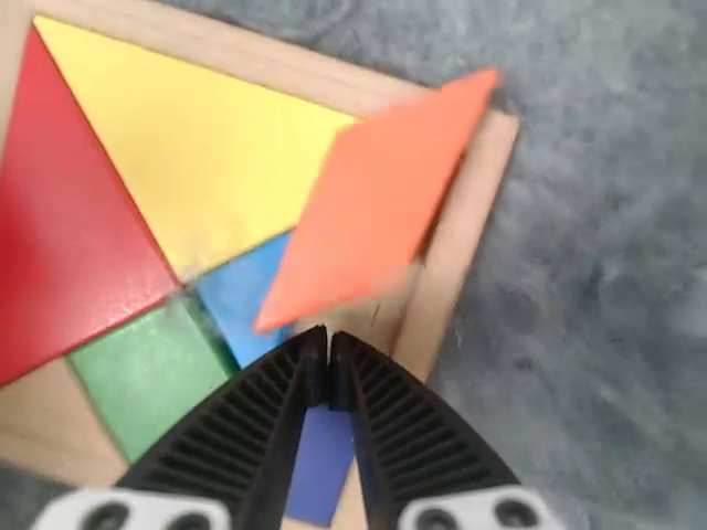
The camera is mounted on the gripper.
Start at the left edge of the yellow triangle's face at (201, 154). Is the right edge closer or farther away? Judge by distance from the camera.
Closer.
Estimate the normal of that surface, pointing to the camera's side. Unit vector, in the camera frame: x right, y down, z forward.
[-0.08, 0.14, -0.99]
